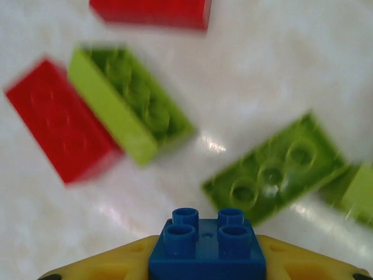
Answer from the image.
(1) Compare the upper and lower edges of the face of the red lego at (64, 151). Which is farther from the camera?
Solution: the upper edge
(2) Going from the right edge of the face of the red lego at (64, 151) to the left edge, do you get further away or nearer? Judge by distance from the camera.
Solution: further away
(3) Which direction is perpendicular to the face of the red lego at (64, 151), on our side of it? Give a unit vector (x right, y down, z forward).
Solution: (-0.15, -0.17, -0.97)
